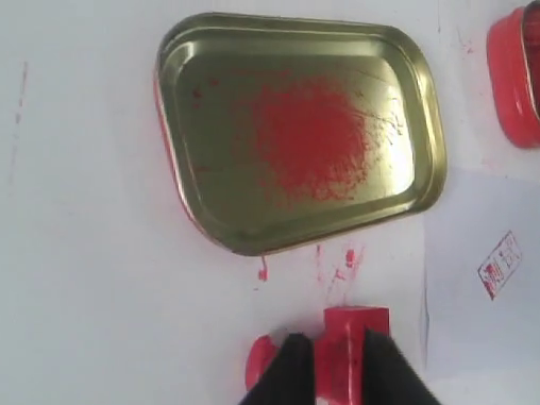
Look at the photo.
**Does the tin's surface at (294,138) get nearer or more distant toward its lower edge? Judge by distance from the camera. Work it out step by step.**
Normal (right, down, forward): x=0.54, y=-0.15, z=-0.83
Result: Nearer.

